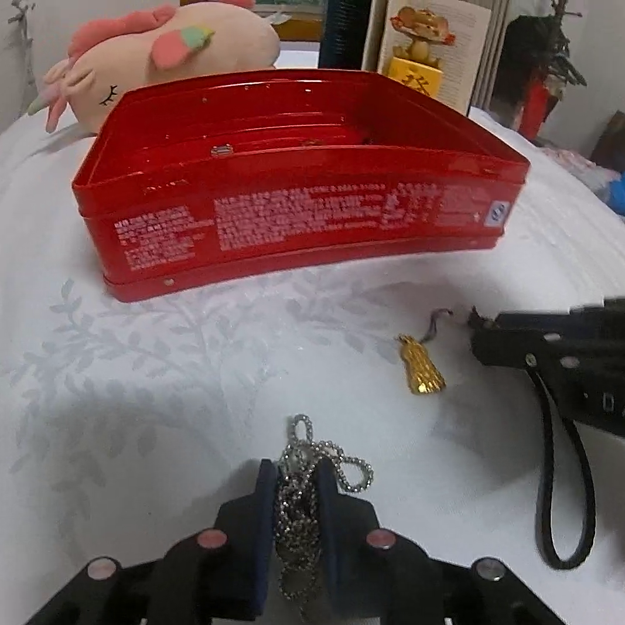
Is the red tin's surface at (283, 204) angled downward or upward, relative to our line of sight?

Down.

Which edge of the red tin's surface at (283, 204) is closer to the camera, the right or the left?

Left.

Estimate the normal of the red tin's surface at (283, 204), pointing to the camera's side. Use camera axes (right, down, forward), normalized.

[0.31, 0.71, -0.64]

